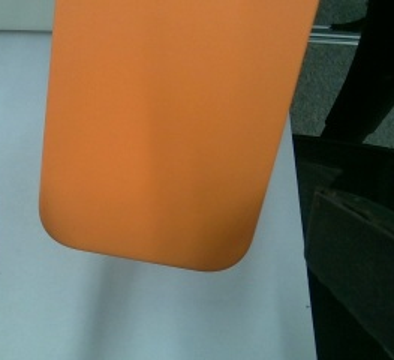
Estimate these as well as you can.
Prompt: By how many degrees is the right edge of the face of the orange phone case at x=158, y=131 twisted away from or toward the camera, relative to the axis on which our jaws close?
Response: 6 degrees toward.

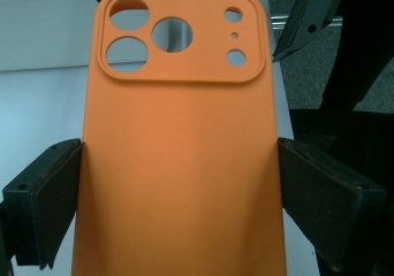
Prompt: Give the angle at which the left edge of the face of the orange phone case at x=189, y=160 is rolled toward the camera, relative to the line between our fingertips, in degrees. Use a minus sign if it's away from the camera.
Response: 0

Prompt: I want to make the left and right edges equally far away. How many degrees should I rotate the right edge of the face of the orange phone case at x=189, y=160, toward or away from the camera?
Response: Turn it 8 degrees toward the camera.

